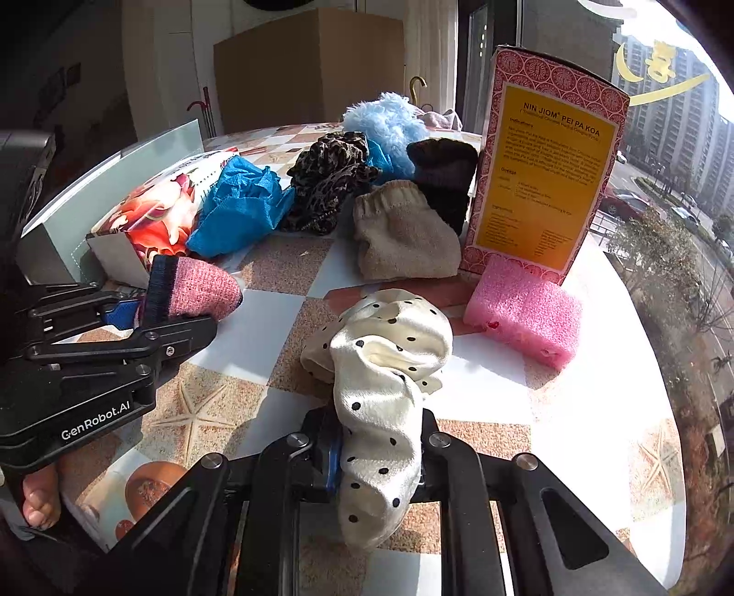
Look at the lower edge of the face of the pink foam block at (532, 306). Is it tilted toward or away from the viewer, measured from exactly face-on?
Toward
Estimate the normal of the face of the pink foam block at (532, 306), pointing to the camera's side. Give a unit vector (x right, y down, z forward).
x=-0.04, y=-0.64, z=-0.77
